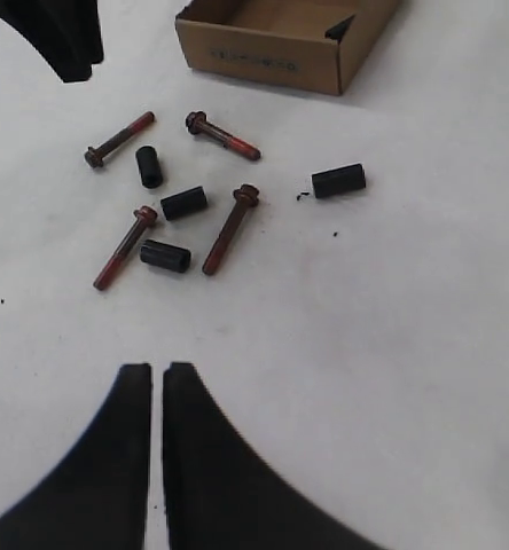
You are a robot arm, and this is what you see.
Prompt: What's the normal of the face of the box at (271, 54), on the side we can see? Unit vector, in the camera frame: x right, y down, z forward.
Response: x=-0.49, y=0.76, z=-0.42

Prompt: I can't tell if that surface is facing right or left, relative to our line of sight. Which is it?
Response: left

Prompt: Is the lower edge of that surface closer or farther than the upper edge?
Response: farther

